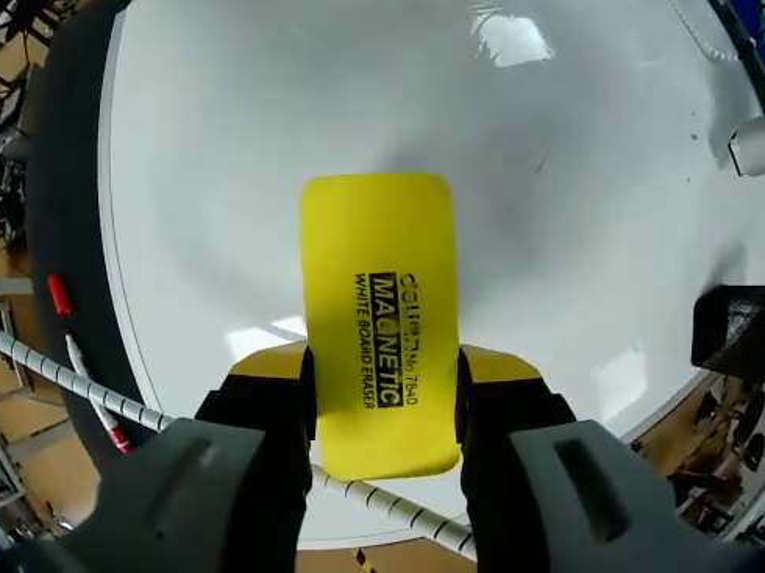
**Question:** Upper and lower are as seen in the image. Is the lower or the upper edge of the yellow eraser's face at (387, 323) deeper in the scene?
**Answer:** lower

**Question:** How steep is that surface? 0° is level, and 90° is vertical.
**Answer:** 1°

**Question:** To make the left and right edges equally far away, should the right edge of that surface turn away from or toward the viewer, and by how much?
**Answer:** turn it 2° toward the viewer

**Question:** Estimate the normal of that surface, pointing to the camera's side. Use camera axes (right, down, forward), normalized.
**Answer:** (0.02, 0.08, -1.00)

